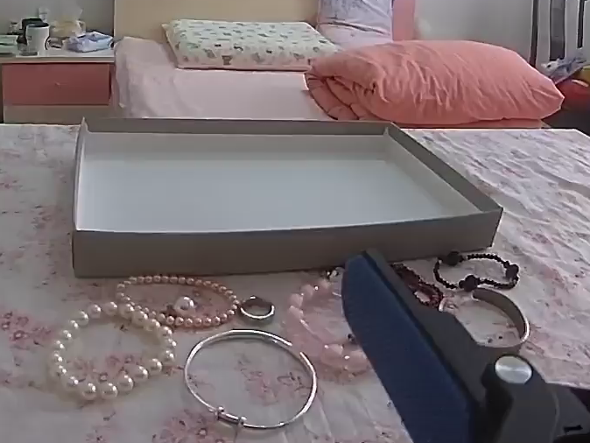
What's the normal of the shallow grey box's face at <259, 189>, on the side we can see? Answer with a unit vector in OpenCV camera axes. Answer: x=0.16, y=-0.85, z=-0.50
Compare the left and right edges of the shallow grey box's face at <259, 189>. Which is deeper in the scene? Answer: the right edge
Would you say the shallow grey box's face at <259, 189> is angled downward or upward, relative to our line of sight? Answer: upward
